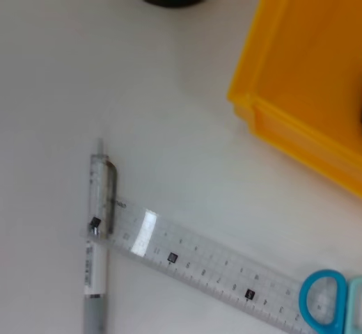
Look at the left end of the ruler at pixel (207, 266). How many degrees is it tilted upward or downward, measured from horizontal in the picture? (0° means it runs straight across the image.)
26 deg up

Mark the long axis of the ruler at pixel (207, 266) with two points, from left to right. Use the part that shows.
(98, 213) and (319, 322)

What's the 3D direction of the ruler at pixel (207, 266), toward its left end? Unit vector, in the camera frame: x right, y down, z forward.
(-0.88, -0.42, 0.21)

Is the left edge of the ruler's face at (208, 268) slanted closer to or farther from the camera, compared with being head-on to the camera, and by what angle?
2 deg farther

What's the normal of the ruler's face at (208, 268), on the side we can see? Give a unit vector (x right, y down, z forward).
(-0.10, -0.28, -0.96)

